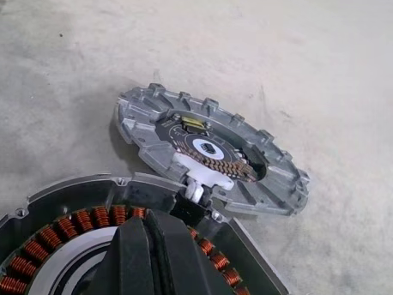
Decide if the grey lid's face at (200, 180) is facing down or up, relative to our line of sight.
up
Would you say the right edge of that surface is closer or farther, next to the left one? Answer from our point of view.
farther
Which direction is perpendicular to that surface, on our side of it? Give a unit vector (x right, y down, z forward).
x=0.44, y=-0.79, z=-0.43
